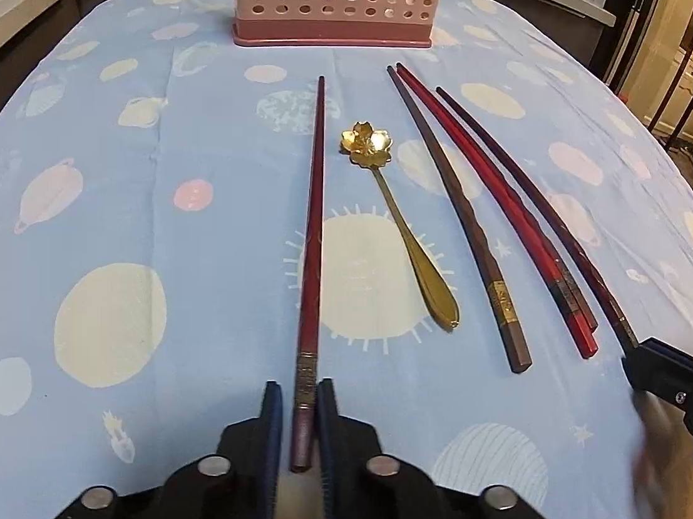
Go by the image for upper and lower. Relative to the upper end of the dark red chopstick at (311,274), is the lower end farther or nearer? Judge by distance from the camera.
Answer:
Nearer
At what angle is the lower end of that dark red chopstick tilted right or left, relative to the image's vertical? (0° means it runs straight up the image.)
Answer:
Left by 3°
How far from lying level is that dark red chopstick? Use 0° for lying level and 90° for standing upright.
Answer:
0°
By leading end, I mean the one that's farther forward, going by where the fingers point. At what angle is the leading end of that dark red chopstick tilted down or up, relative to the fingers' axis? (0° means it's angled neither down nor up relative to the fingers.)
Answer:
Up by 43°
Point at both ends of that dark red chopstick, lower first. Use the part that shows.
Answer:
(299,472) and (321,76)
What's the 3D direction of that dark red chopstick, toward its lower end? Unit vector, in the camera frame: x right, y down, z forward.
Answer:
[0.00, 0.80, -0.59]
